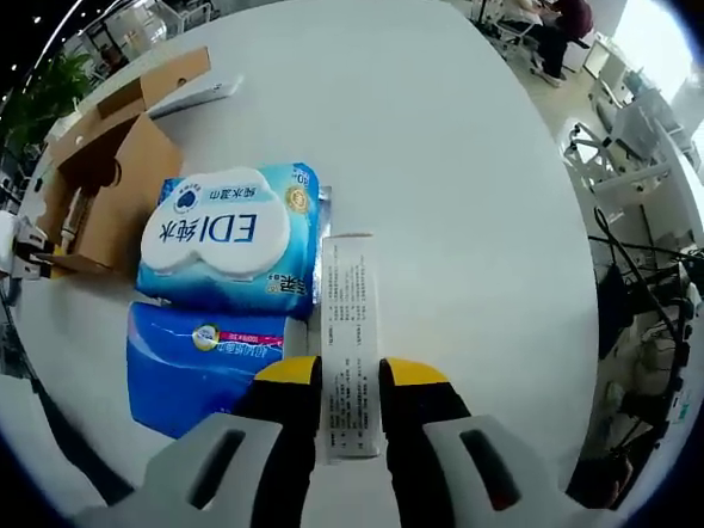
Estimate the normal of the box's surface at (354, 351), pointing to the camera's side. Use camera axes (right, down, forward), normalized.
(0.04, -0.32, -0.95)
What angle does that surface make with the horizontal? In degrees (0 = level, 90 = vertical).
5°
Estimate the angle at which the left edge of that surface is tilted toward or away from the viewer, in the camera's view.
3° toward
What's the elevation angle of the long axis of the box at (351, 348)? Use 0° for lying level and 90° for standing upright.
2°
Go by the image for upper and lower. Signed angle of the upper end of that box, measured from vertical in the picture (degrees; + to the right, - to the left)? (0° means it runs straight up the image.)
0
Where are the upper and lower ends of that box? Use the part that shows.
(350, 235) and (351, 459)
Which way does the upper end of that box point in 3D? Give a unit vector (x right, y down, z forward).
(-0.02, -0.95, 0.32)
